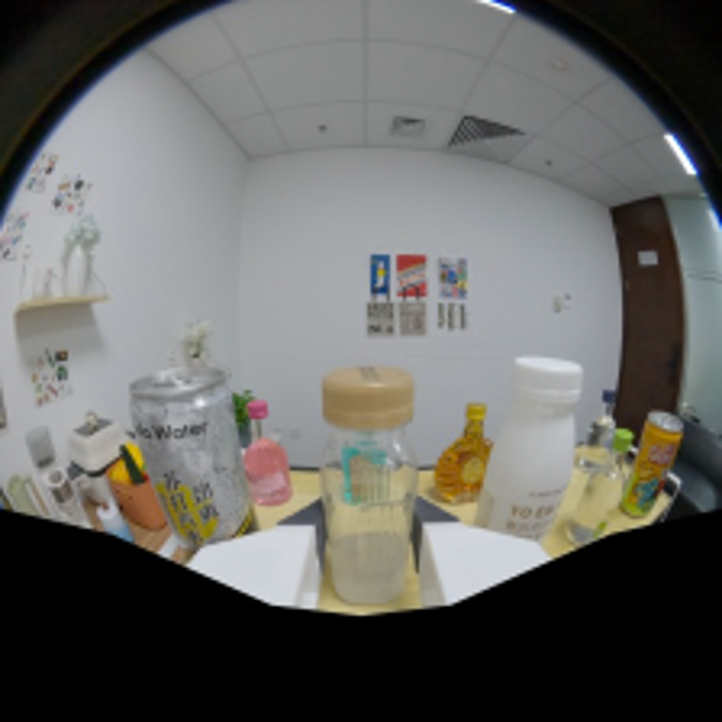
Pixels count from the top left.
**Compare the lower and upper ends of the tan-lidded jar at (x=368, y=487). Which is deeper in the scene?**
lower

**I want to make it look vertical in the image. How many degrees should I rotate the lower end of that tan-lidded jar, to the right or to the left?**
0 deg

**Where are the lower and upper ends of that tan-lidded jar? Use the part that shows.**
(x=367, y=601) and (x=367, y=369)

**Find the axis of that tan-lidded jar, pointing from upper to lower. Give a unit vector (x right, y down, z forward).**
(0.01, 0.99, 0.14)

